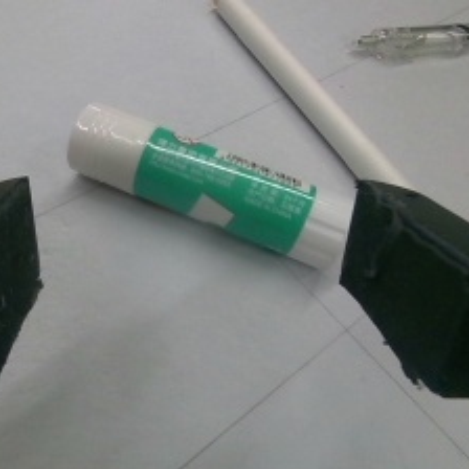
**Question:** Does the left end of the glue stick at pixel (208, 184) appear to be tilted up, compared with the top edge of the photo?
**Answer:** yes

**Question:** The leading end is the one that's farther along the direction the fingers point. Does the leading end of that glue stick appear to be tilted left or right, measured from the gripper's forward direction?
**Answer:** left

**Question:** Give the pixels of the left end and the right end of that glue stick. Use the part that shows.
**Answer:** (72, 129) and (346, 241)

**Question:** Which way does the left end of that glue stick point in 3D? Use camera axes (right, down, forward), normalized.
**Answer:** x=-0.92, y=-0.40, z=0.01

